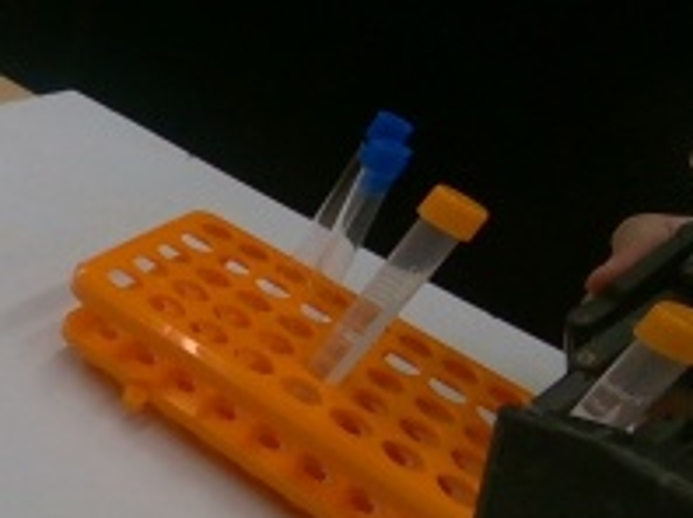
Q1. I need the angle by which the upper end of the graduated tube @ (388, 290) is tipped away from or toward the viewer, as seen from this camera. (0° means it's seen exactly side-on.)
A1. Toward the viewer by 17 degrees

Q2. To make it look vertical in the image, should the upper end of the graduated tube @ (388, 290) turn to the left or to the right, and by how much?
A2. Turn it to the left by 39 degrees

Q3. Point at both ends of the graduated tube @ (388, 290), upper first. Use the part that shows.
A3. (464, 195) and (319, 376)

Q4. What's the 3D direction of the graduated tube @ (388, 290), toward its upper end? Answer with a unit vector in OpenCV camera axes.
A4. [0.53, -0.80, -0.29]

